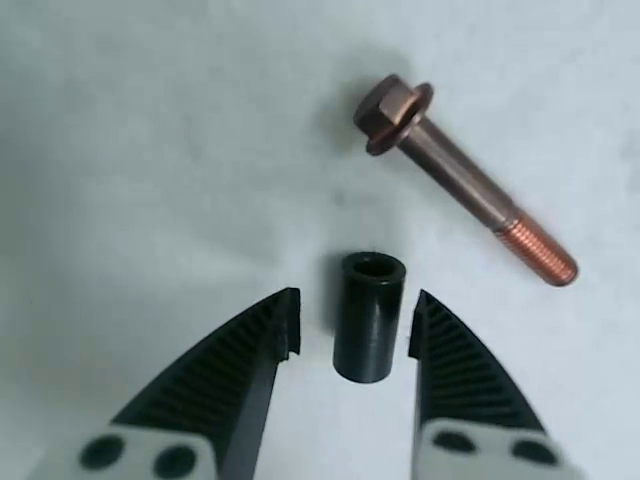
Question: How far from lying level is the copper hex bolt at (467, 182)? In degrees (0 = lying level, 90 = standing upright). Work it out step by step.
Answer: Ends: right (571, 282); left (370, 90)
Axis, left to right (right, down, forward): [0.75, 0.58, 0.31]
Up: [-0.04, 0.41, -0.91]
Result: 4 degrees

